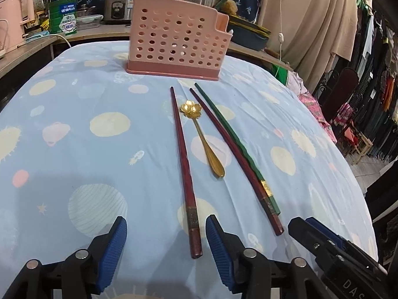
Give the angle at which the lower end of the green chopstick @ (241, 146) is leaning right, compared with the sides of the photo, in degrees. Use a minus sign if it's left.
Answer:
33
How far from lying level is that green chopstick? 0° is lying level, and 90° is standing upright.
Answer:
1 degree
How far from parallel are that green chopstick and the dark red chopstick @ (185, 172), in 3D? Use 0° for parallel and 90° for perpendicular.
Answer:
11 degrees
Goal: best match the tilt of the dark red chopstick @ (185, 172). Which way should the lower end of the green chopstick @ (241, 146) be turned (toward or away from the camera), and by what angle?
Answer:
turn it toward the camera by 8 degrees
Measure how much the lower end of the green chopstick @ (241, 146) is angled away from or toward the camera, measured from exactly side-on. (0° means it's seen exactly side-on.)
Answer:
toward by 38 degrees
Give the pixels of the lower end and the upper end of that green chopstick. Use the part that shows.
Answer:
(279, 214) and (194, 84)
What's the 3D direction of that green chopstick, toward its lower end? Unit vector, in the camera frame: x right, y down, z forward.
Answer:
x=0.36, y=0.72, z=-0.60
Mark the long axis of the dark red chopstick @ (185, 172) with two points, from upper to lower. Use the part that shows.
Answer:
(171, 86) and (197, 258)
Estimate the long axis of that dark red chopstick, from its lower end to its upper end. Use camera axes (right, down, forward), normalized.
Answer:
x=-0.17, y=-0.72, z=0.67
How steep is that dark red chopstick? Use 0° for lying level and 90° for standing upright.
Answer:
1 degree
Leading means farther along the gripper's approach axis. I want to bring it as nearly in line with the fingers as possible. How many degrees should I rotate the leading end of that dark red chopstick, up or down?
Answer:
turn it down by 38 degrees
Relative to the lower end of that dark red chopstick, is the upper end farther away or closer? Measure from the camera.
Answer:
farther away
